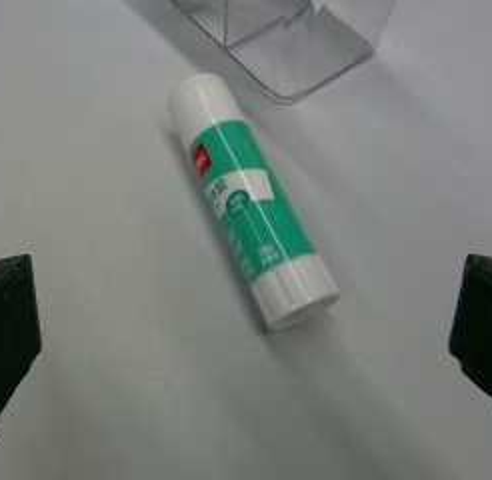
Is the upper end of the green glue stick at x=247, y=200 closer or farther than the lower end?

farther

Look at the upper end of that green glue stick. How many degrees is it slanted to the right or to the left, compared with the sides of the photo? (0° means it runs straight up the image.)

27 degrees left

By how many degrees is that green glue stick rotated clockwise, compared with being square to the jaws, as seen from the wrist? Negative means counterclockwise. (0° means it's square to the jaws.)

-29

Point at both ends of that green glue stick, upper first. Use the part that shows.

x=185, y=80 and x=308, y=318

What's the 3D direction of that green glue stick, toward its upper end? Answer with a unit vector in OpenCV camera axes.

[-0.41, -0.84, 0.36]

